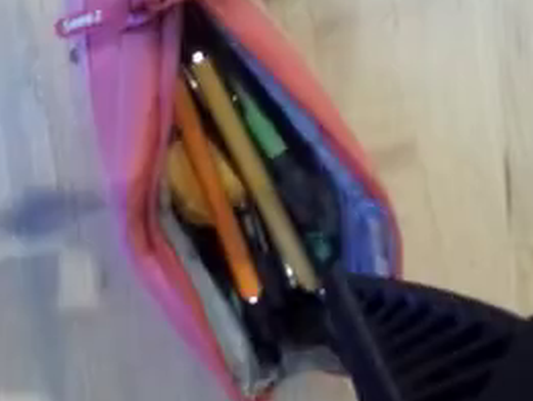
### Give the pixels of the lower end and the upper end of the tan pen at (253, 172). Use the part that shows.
(312, 292) and (193, 52)

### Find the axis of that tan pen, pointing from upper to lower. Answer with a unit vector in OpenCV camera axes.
[0.43, 0.88, 0.21]

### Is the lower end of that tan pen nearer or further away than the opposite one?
Further away.

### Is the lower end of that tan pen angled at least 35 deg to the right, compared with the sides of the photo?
No.

